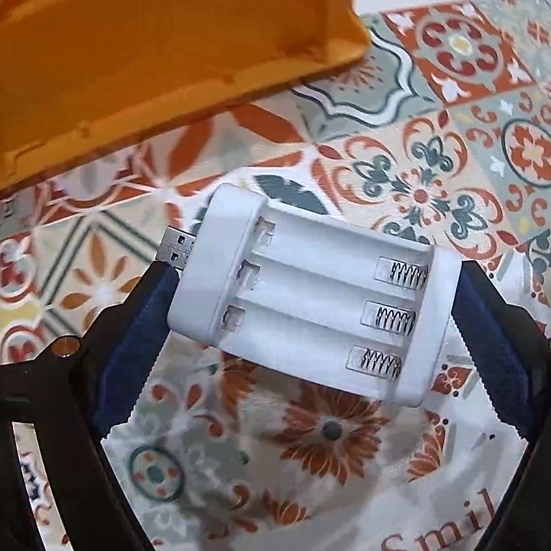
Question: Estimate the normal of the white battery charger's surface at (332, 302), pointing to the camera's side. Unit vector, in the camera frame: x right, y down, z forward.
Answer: x=-0.12, y=-0.15, z=-0.98

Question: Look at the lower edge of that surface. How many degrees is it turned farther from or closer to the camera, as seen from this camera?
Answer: Closer to the camera by 5°

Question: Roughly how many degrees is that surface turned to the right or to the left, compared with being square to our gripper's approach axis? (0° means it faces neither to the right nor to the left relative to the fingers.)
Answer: To the left by 4°

